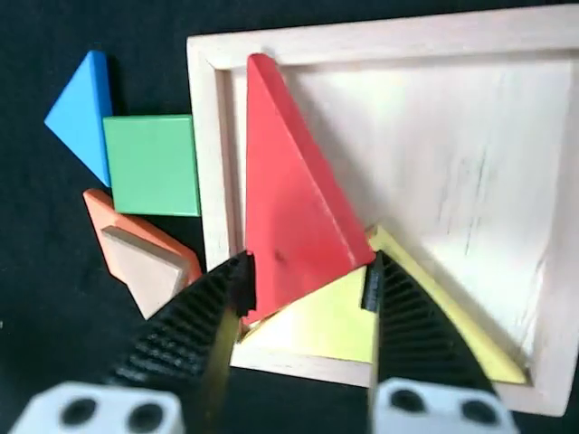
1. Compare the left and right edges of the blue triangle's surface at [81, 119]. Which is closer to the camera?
right
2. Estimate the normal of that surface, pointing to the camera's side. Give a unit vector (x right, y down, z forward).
x=-0.32, y=0.28, z=-0.91
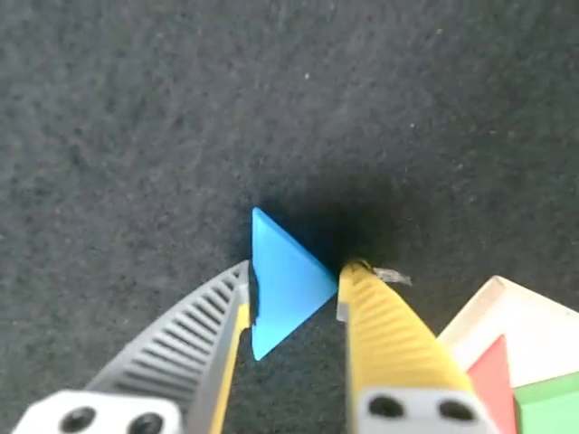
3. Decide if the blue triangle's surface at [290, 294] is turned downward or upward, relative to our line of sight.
down
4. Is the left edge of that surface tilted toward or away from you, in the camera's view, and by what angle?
4° toward
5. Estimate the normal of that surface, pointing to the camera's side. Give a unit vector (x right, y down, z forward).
x=0.06, y=0.41, z=-0.91
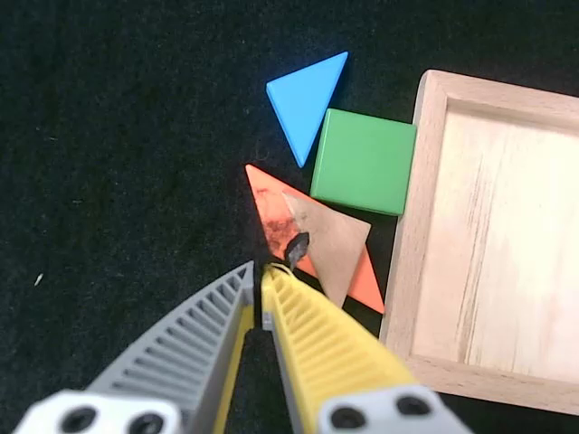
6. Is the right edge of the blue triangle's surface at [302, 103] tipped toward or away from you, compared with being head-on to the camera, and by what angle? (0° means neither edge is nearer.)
6° away
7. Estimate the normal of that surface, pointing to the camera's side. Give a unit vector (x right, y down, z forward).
x=0.06, y=-0.09, z=-0.99
